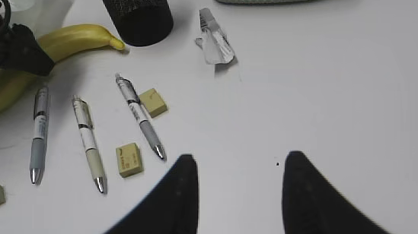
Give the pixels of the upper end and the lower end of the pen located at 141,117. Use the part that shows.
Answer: 118,73 and 163,161
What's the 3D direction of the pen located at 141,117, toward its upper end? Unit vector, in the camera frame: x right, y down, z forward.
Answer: x=-0.44, y=-0.66, z=0.61
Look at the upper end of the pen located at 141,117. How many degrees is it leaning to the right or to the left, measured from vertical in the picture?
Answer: to the left by 27 degrees
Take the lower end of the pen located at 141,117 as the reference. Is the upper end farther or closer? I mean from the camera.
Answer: farther
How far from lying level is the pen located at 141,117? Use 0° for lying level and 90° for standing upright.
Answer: 1 degree
